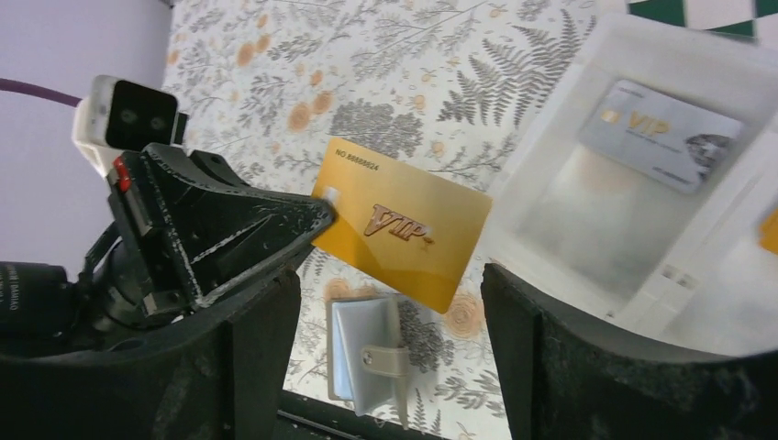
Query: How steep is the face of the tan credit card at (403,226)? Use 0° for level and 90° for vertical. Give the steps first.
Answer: Normal (right, down, forward): (-0.48, -0.02, -0.87)
Up: (-0.55, -0.15, -0.82)
Result: 9 degrees
